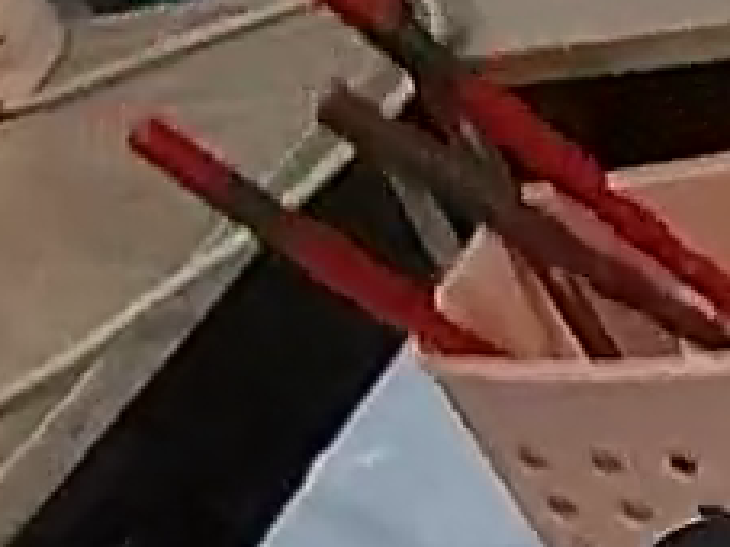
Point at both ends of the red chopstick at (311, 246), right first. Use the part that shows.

(491, 363) and (134, 126)

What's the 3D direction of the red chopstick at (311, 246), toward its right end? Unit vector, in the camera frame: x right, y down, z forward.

(0.75, 0.48, 0.46)

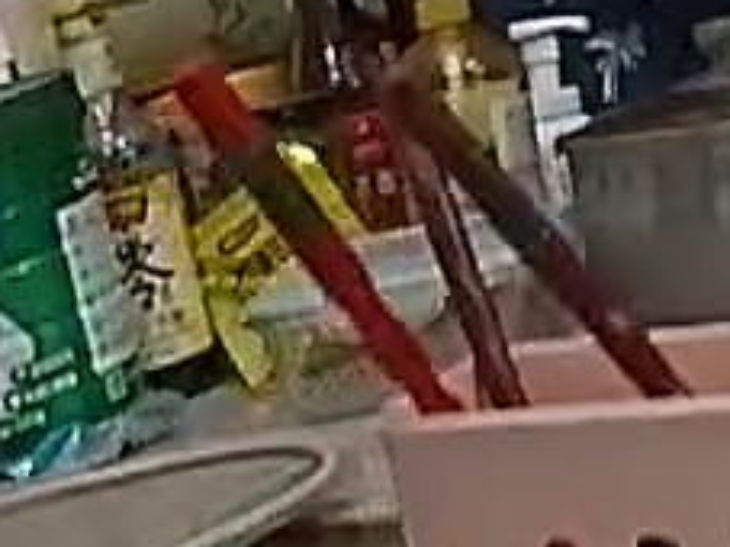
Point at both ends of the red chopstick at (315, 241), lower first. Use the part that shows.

(446, 419) and (185, 66)

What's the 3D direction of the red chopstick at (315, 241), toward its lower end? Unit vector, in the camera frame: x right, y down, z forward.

(0.56, 0.79, 0.25)

